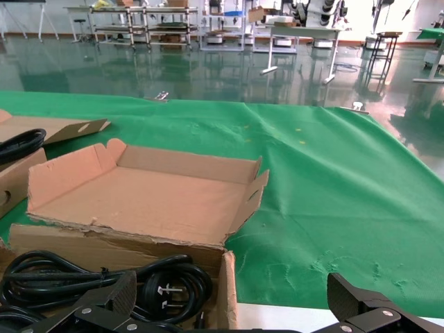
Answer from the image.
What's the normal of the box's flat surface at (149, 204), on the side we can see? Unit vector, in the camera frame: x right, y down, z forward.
(0.05, -0.94, -0.34)
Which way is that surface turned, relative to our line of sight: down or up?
Up.
